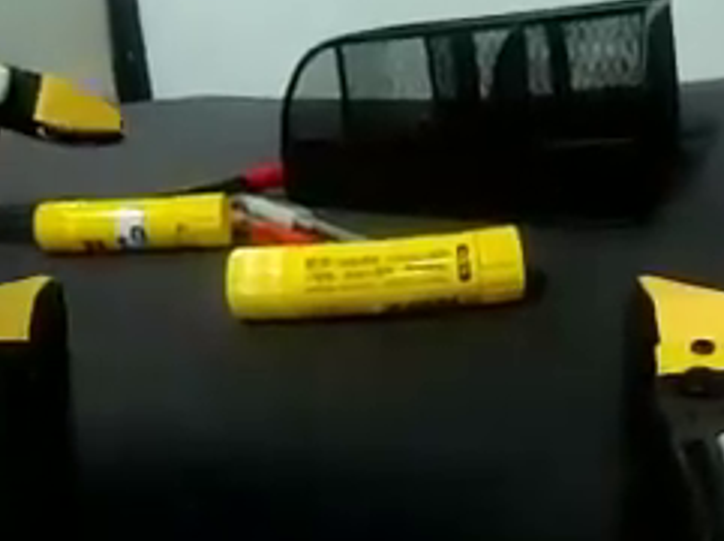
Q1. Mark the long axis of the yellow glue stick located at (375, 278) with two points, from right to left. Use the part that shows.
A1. (524, 261) and (226, 284)

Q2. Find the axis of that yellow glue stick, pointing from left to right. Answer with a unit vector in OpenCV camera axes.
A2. (0.99, -0.07, -0.13)

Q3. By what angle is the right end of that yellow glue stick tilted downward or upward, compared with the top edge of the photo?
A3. up by 4 degrees

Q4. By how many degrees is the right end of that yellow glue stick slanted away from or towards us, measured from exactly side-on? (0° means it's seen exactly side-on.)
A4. towards by 7 degrees

